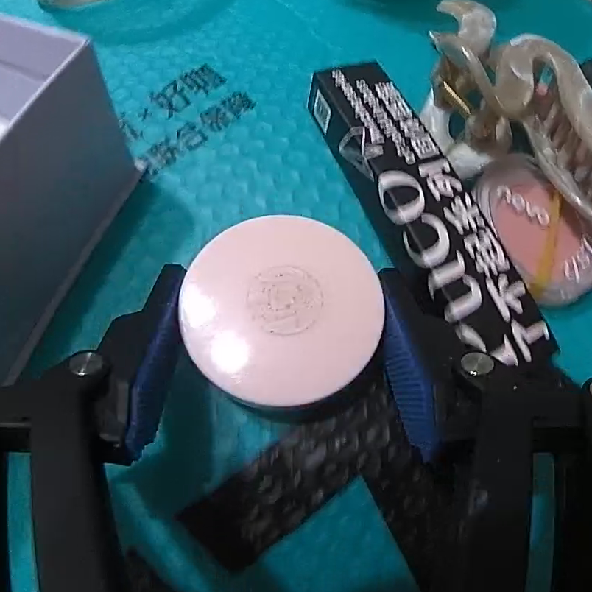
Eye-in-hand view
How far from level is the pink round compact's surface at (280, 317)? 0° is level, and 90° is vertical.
1 deg
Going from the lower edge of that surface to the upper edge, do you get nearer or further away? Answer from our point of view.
further away
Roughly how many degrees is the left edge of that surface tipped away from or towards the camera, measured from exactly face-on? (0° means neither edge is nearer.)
towards the camera by 1 deg
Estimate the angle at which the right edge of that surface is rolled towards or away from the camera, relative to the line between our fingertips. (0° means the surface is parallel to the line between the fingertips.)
0 deg
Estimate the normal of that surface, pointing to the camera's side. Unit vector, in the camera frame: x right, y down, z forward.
[0.05, -0.35, -0.94]
